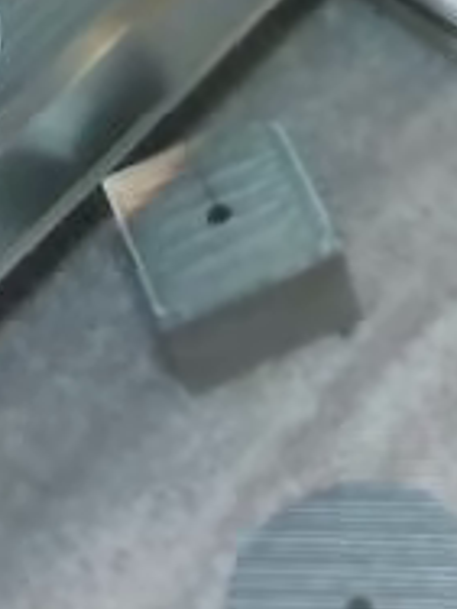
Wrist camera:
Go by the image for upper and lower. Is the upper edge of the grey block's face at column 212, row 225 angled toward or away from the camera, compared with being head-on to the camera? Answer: away
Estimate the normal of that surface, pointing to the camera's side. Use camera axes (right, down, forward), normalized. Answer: x=-0.25, y=-0.46, z=-0.85
